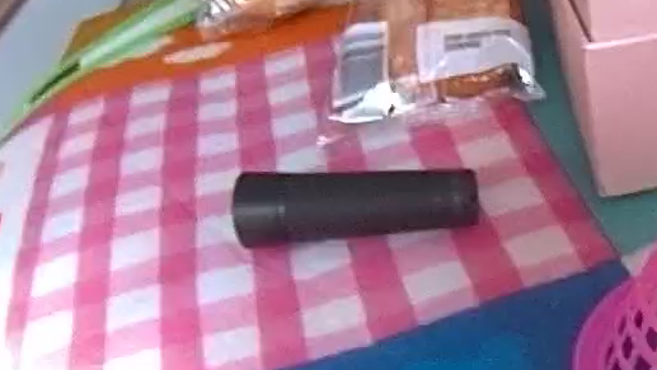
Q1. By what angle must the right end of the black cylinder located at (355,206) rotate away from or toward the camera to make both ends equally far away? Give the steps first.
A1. Ends: right (481,198); left (230,214)
Axis, left to right (right, down, forward): (0.97, -0.06, -0.23)
Result: Turn it 12 deg away from the camera

